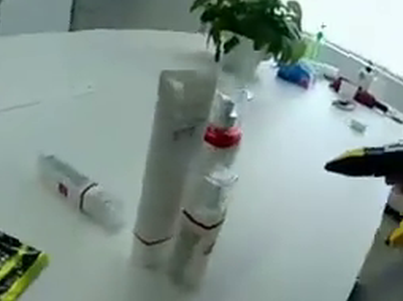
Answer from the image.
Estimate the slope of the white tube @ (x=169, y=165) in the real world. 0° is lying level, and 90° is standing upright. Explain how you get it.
Ends: upper (x=193, y=65); lower (x=144, y=265)
Axis, lower to upper (right, down, forward): [0.26, -0.87, -0.41]
Up: [0.25, -0.85, -0.46]
Result: 87 degrees
